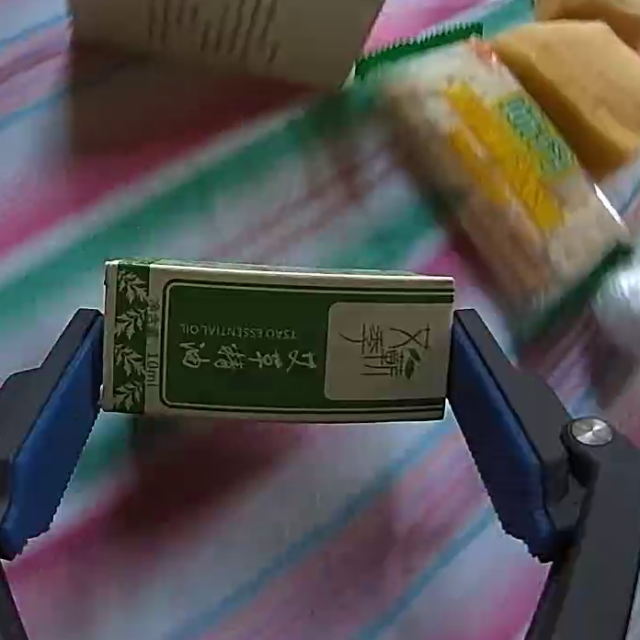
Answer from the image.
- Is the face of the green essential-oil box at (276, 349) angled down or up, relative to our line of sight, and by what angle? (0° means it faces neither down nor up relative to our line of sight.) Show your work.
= Normal (right, down, forward): x=0.18, y=0.09, z=-0.98
Result: 8 deg down
